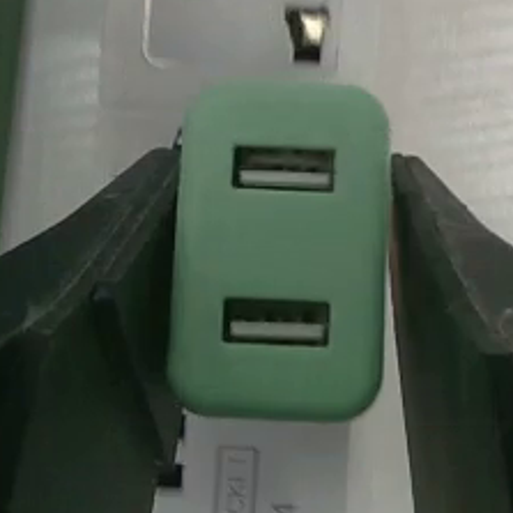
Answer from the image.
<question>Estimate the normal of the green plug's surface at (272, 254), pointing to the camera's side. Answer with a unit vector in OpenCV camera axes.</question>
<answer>x=-0.04, y=0.00, z=-1.00</answer>
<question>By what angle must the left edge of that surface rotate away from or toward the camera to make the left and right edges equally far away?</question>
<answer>Turn it 2 degrees toward the camera</answer>
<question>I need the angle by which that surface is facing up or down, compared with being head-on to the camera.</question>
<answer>0 degrees</answer>
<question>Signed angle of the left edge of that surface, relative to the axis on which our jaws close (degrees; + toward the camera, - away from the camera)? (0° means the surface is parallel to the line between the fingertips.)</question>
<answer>2</answer>
